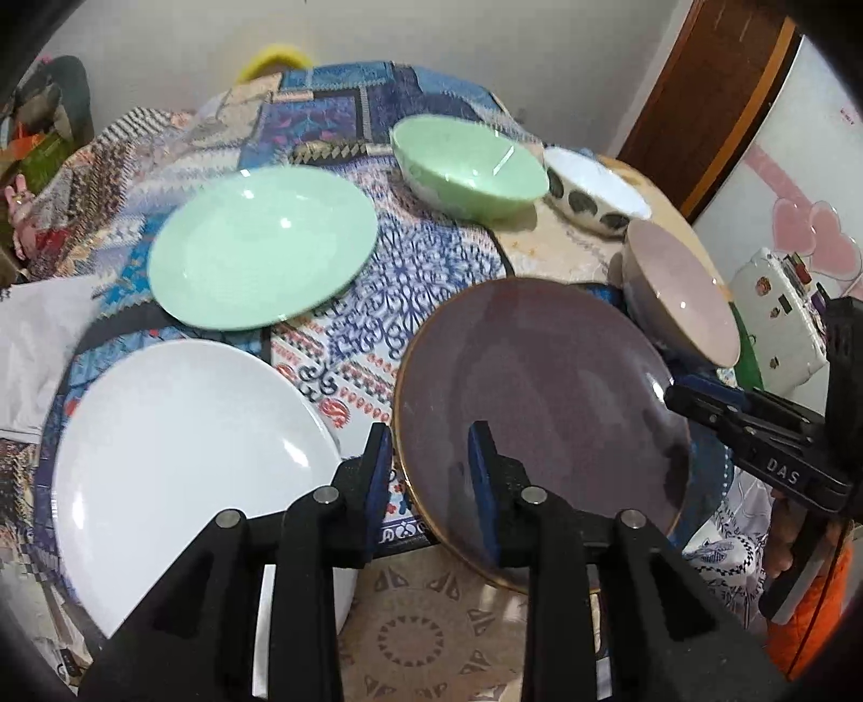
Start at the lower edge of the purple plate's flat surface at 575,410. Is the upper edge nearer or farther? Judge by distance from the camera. farther
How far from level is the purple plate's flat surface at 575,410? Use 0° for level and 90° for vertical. 3 degrees
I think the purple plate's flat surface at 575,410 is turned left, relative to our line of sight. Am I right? no
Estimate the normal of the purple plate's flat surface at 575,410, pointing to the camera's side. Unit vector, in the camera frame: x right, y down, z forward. (0.08, -0.51, -0.85)
